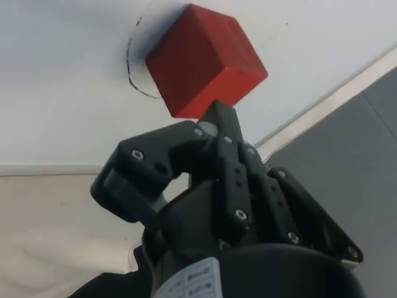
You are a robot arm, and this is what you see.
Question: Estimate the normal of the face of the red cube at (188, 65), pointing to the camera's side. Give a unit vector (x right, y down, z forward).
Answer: (-0.65, 0.03, -0.76)

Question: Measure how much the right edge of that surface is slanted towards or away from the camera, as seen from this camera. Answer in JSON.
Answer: {"direction": "towards", "degrees": 42}

